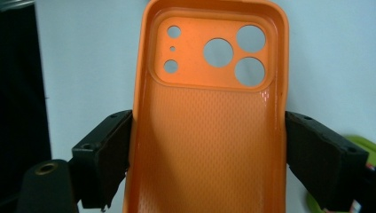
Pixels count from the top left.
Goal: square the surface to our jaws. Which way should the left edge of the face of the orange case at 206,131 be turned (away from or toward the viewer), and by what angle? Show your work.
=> Normal (right, down, forward): x=-0.01, y=-0.14, z=-0.99
Line between the fingertips: x=1.00, y=0.01, z=0.01
Result: Turn it 1 deg toward the viewer.
